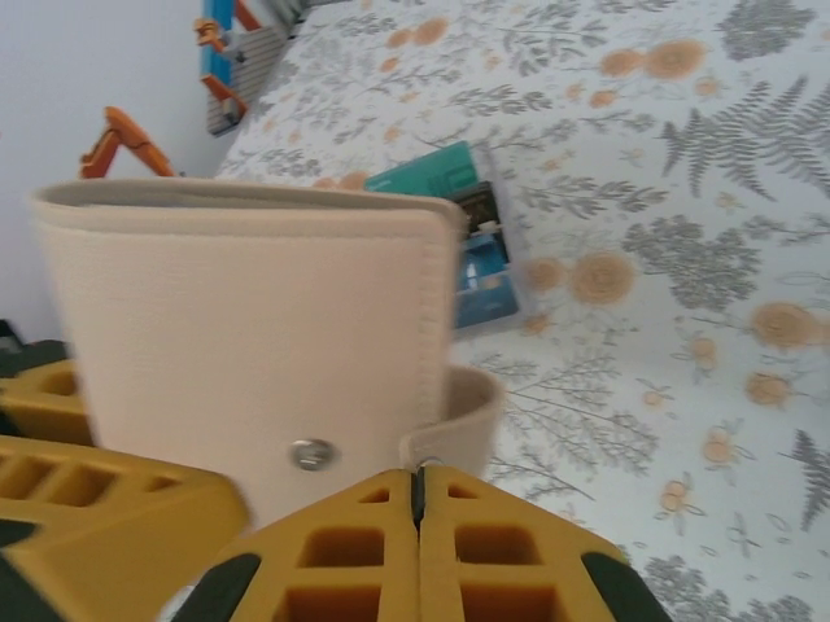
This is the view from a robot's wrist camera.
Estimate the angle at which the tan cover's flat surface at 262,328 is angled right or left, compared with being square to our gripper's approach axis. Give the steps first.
Normal (right, down, forward): (-0.09, 0.49, -0.87)
Fingers: (0.00, -0.44, 0.90)
Result: 5° left.
